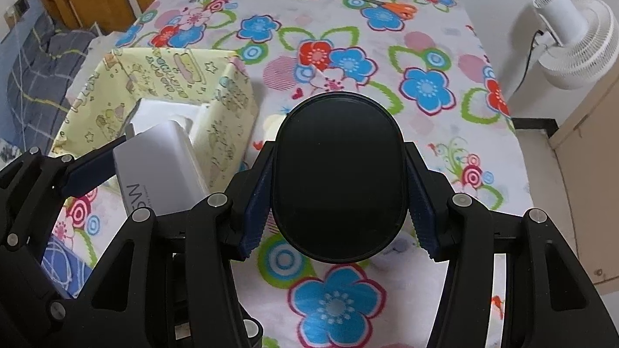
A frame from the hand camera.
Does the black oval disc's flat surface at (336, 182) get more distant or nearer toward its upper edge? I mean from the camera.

more distant

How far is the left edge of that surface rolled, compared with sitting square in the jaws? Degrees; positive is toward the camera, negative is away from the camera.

0

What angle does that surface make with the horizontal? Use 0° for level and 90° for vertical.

8°

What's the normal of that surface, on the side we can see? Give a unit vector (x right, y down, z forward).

(-0.10, -0.26, -0.96)

